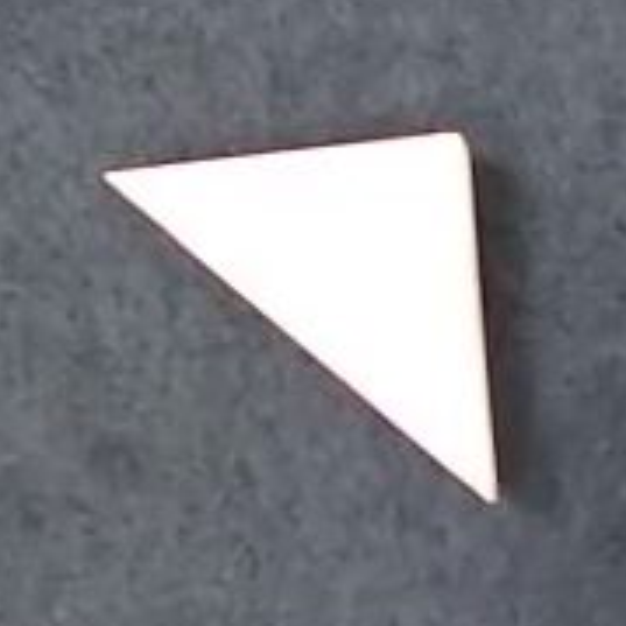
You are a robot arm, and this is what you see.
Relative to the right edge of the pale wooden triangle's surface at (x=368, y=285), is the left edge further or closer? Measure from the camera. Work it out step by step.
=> Normal (right, down, forward): [-0.18, -0.12, -0.98]
Result: Further
